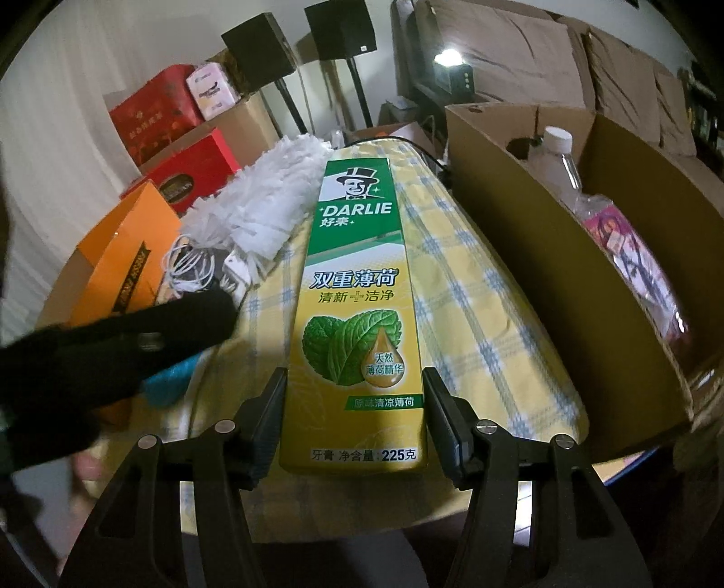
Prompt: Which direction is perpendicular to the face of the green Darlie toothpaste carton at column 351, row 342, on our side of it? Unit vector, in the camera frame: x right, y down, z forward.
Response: [-0.07, -0.61, -0.79]

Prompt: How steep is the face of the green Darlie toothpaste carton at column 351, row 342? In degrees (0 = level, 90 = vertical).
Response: 10 degrees.

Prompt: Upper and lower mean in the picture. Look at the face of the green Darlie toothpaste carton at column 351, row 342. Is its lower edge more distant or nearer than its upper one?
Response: Nearer.

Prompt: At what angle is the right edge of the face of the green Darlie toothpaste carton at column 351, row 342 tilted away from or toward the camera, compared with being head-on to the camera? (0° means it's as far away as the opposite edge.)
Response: 6 degrees toward.

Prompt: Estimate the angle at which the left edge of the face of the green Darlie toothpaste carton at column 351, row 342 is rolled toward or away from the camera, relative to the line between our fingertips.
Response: 5 degrees away.

